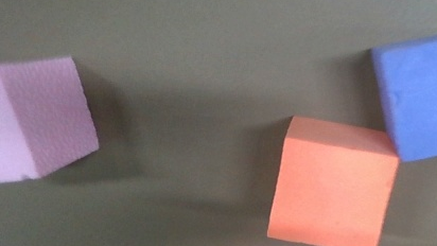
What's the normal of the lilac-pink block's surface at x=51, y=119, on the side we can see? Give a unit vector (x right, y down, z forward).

x=0.94, y=-0.16, z=-0.30

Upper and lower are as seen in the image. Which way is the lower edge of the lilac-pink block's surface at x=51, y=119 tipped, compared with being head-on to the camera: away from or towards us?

Towards

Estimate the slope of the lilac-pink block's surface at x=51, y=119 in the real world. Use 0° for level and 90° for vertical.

89 degrees

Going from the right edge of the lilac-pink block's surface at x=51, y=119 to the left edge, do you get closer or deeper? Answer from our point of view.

Closer

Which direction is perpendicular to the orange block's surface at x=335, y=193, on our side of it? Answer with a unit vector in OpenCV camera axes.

x=-0.25, y=0.23, z=-0.94

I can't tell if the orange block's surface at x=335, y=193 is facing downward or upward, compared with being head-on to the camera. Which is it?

Down

